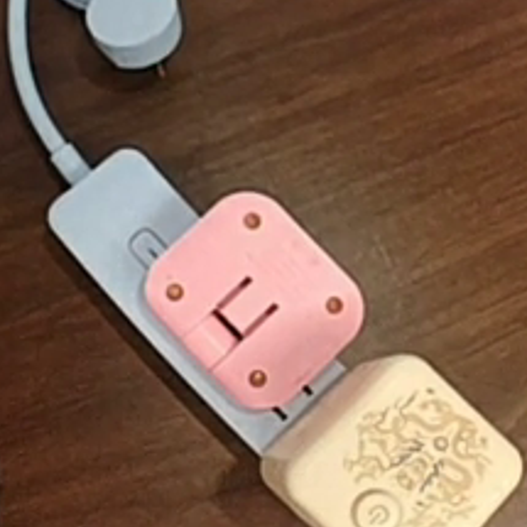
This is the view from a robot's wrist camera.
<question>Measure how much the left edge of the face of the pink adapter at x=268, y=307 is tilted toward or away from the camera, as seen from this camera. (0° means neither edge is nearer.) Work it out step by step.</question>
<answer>Normal (right, down, forward): [0.07, -0.08, -0.99]
Result: 5° toward.</answer>
